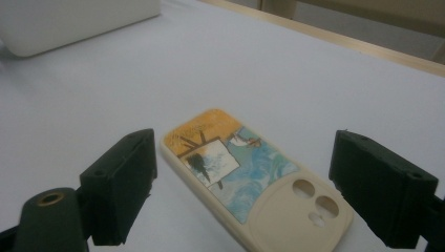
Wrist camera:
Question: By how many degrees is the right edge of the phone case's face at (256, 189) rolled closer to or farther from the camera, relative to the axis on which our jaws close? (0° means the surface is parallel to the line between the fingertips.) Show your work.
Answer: Normal (right, down, forward): x=0.02, y=-0.64, z=-0.77
Line between the fingertips: x=1.00, y=0.01, z=0.01
Result: 0°

